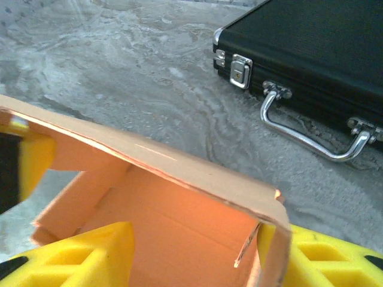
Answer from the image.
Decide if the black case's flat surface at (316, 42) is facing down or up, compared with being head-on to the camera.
up

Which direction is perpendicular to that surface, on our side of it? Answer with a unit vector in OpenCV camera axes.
x=-0.10, y=-0.61, z=-0.79

